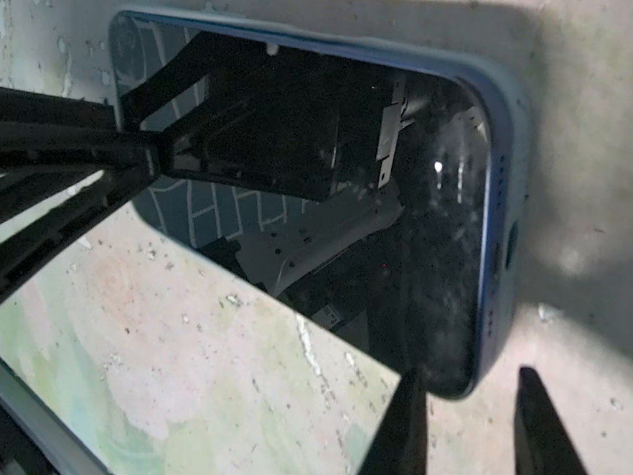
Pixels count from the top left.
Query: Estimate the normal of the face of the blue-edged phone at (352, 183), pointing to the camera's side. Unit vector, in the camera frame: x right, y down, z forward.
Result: (-0.67, 0.33, -0.66)
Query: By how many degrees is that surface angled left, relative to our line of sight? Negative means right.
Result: 40
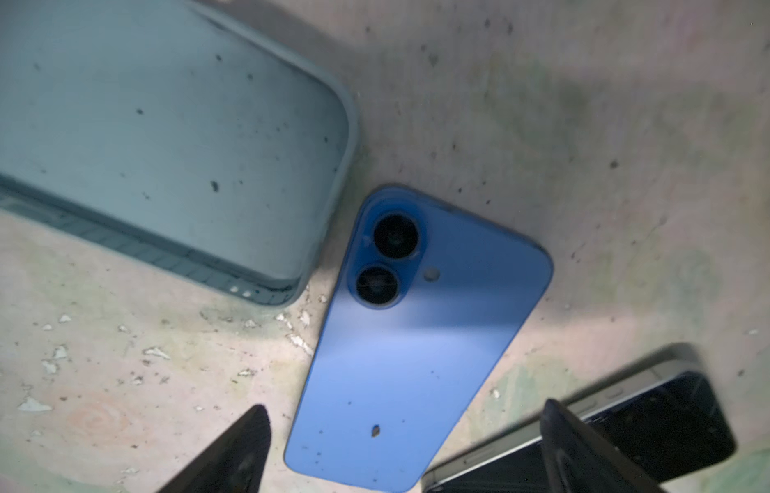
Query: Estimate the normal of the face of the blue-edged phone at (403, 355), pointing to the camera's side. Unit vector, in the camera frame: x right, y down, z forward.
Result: (-0.04, 0.40, -0.92)
